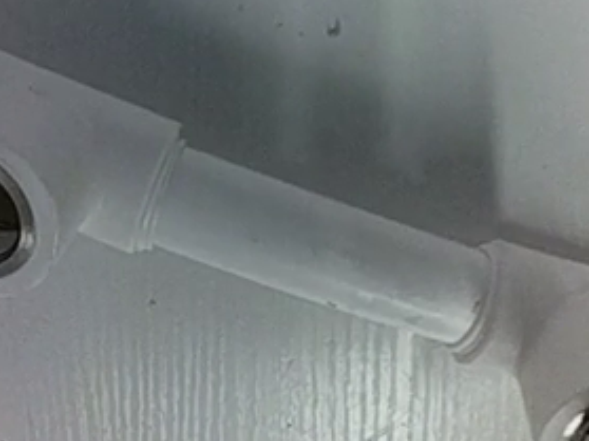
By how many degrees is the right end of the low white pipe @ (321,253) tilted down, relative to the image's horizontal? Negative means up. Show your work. Ends: right (482,306); left (163,194)
Result: 19
